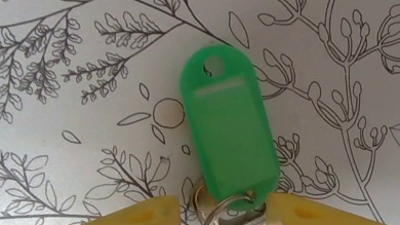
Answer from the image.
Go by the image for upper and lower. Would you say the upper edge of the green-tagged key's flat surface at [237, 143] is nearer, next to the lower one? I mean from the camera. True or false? true
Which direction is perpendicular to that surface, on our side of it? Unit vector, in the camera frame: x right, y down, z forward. (0.07, 0.20, -0.98)
